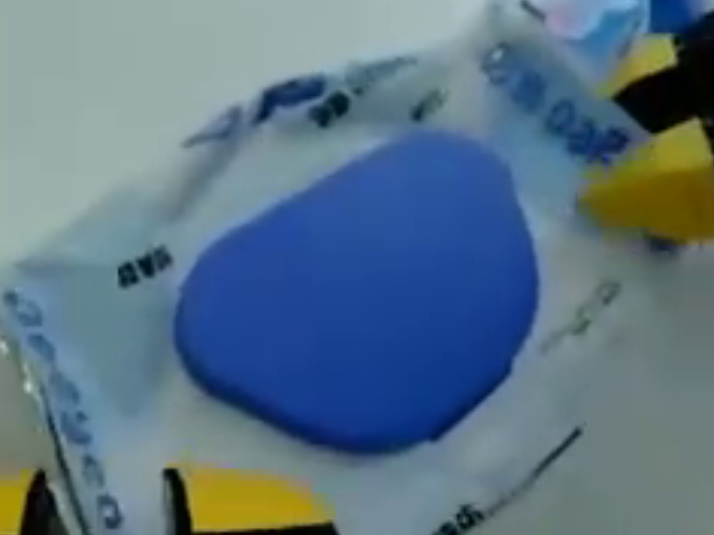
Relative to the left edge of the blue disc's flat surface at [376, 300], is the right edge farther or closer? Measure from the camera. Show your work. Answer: Normal (right, down, forward): x=0.27, y=-0.45, z=-0.85
Result: Farther
